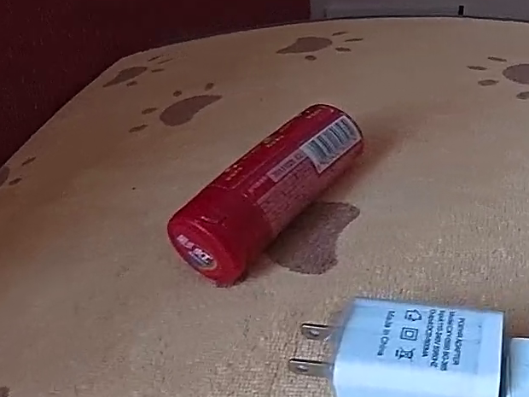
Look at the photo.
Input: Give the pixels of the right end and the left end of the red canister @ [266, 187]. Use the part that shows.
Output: [348, 115] and [189, 265]
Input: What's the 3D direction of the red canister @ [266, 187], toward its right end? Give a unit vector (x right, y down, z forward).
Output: x=0.59, y=-0.56, z=0.58
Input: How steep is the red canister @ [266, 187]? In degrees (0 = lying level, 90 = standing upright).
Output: 1 deg
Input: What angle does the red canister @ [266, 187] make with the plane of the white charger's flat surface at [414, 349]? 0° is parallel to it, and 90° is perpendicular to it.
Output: 0 deg
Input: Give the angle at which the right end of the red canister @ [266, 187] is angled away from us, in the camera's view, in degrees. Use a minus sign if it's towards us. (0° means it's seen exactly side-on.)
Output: 38
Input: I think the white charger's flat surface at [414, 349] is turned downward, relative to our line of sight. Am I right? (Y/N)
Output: N
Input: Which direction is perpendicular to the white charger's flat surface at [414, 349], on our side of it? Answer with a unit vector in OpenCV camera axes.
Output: x=-0.20, y=-0.79, z=-0.57
